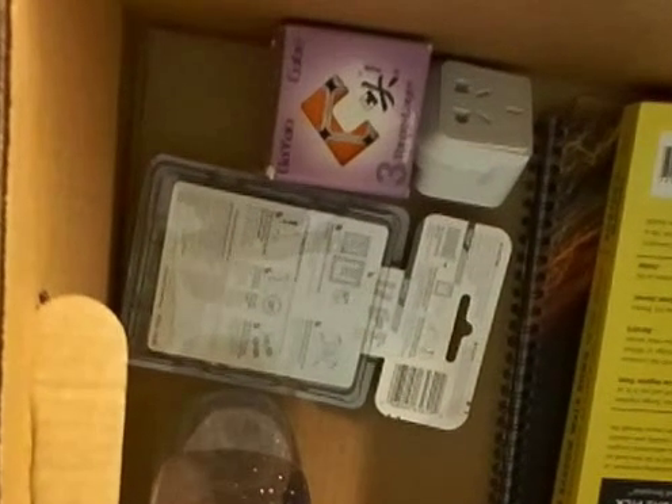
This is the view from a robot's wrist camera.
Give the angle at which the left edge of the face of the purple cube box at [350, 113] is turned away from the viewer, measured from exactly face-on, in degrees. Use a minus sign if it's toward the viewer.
-7
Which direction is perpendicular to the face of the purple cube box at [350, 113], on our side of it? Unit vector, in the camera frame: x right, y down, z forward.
x=0.11, y=0.11, z=-0.99
